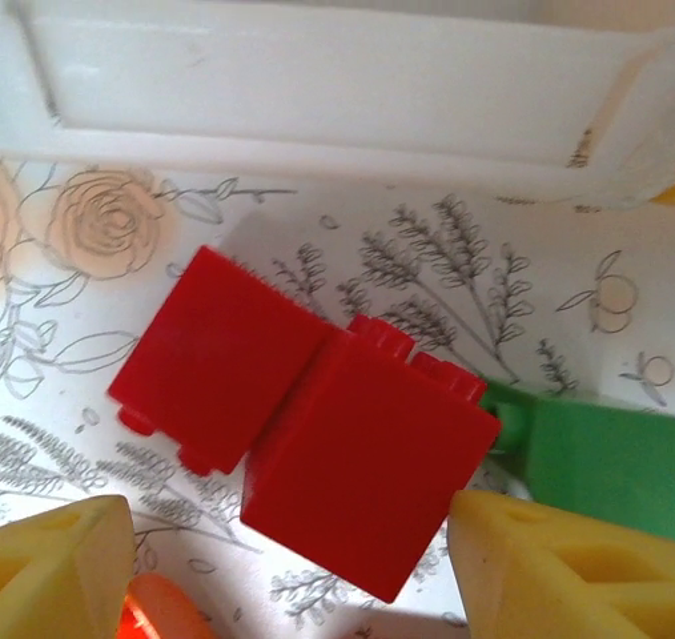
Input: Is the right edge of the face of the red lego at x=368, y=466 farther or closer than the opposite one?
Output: Farther.
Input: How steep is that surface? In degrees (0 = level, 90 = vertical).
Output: 2°.
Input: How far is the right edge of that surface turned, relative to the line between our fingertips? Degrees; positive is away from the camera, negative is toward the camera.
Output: 0
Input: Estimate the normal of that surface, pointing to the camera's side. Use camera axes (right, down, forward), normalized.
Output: (0.10, 0.04, -0.99)
